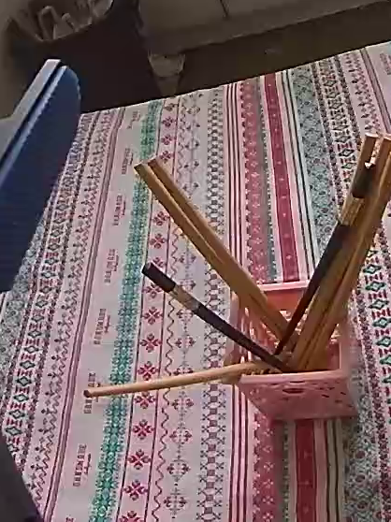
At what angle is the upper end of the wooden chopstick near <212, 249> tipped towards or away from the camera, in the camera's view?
Towards by 14 degrees.
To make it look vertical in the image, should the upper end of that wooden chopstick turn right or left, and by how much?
Turn it right by 39 degrees.
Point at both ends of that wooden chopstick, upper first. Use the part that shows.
<143, 160> and <286, 334>
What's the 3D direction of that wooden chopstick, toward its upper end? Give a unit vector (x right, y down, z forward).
(-0.59, -0.77, -0.23)
